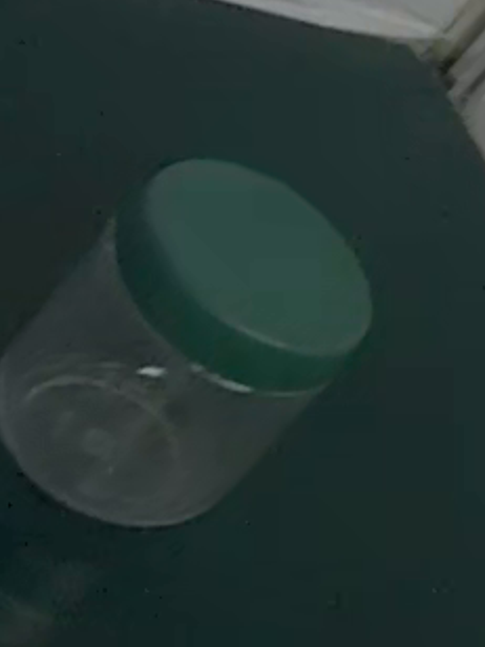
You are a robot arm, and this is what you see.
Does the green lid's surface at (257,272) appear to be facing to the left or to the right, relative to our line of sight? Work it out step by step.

Normal (right, down, forward): x=0.50, y=-0.58, z=-0.64
Result: to the right

